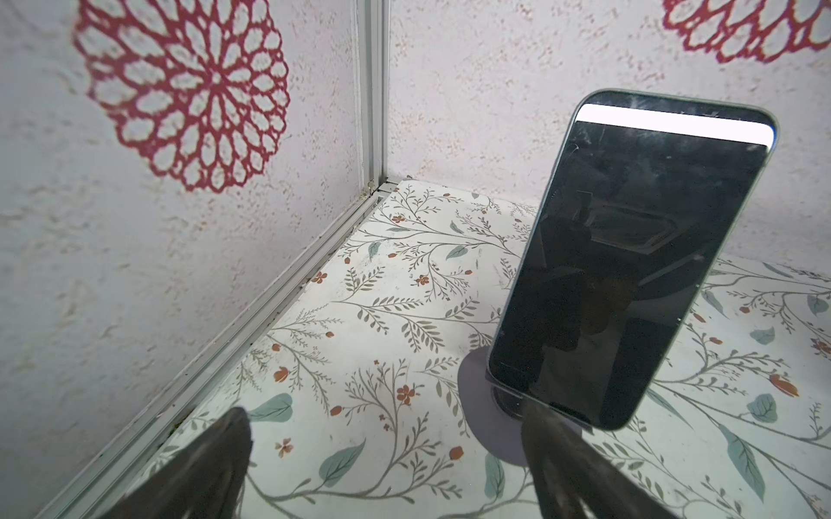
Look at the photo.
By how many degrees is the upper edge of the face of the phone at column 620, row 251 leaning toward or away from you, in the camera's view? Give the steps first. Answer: Normal (right, down, forward): (-0.32, 0.15, -0.94)
Result: 8° toward
